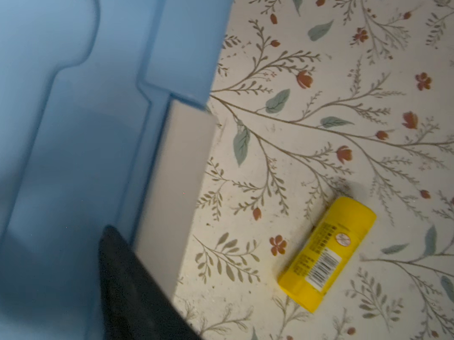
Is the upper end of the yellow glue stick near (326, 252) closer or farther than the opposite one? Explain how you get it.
Ends: upper (357, 202); lower (295, 302)
Axis, lower to upper (right, down, forward): x=0.54, y=-0.80, z=0.26
Result: Farther
